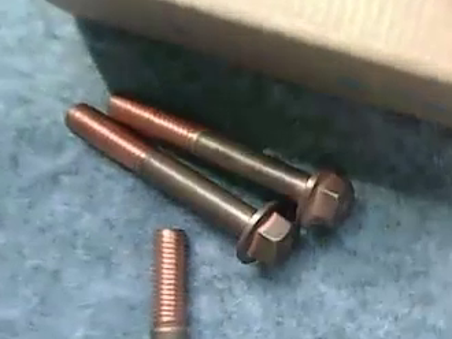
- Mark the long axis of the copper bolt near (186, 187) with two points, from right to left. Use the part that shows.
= (290, 252) and (67, 111)
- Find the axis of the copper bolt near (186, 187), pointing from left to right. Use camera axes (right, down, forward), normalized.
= (0.73, 0.47, -0.50)
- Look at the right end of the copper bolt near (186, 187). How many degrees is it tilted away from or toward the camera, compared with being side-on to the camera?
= Toward by 33 deg.
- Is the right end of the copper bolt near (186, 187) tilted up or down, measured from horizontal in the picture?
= Down.
